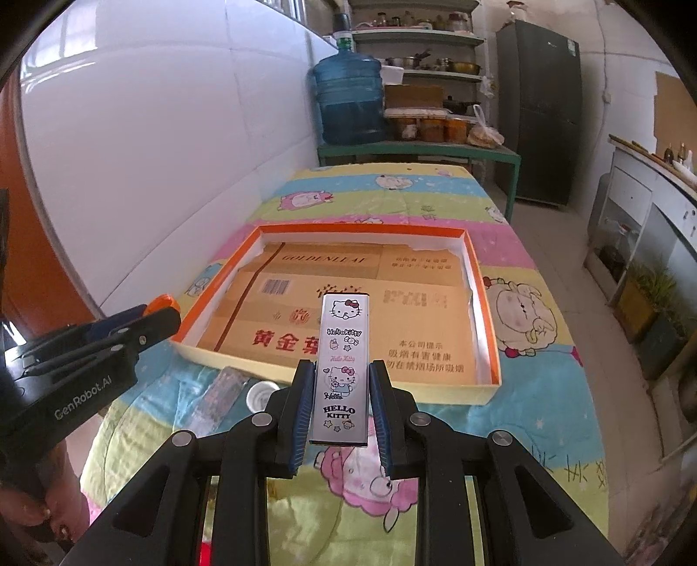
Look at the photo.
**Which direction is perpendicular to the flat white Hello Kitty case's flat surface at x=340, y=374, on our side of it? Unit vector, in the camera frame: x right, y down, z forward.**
(-0.09, -0.60, -0.80)

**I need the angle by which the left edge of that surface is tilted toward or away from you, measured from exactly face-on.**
away from me by 7 deg

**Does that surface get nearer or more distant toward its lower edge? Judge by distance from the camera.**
nearer

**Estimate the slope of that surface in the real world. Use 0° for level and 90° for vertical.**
14 deg

